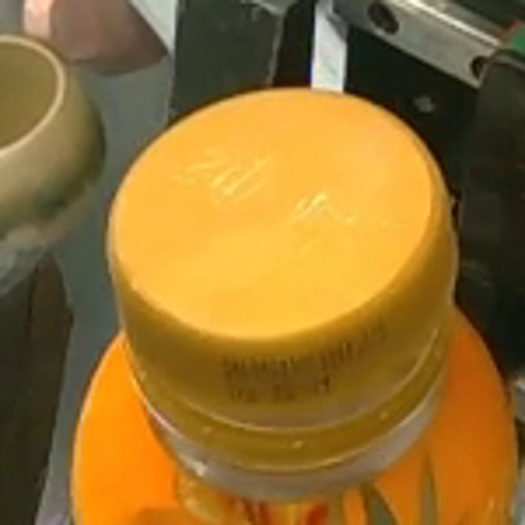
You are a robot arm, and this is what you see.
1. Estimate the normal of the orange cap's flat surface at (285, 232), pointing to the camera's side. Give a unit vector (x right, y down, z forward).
x=-0.14, y=-0.57, z=-0.81
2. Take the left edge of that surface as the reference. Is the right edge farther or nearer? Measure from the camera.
Nearer
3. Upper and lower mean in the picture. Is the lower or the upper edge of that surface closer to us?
Lower
